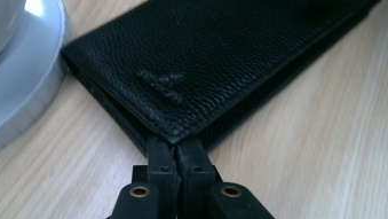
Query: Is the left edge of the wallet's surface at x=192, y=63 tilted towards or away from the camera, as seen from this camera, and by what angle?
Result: towards by 9°
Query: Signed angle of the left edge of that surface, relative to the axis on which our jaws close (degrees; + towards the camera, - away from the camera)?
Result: -2
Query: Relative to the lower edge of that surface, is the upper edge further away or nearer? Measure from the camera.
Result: further away
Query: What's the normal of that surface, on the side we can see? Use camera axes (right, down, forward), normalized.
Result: (0.13, -0.58, -0.81)
